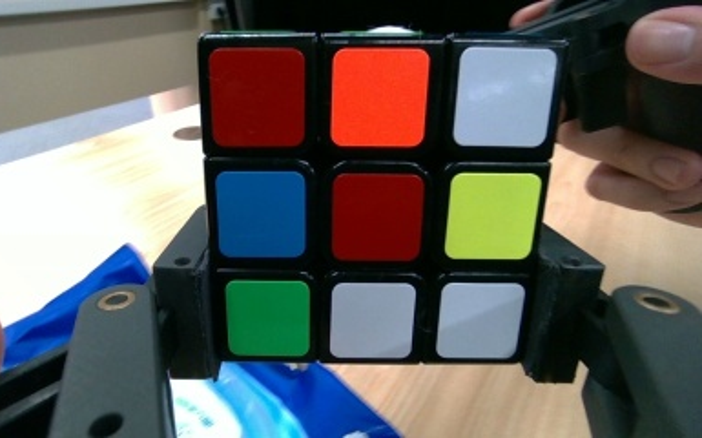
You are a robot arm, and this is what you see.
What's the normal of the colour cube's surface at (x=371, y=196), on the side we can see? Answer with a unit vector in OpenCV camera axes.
[0.06, 0.25, -0.97]
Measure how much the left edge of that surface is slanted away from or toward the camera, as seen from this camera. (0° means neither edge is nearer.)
6° toward.
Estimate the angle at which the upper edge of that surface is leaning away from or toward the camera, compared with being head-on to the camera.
11° toward.
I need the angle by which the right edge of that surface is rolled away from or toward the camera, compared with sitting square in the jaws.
1° toward.
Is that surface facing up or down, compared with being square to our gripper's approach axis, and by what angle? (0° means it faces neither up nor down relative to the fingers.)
4° up.
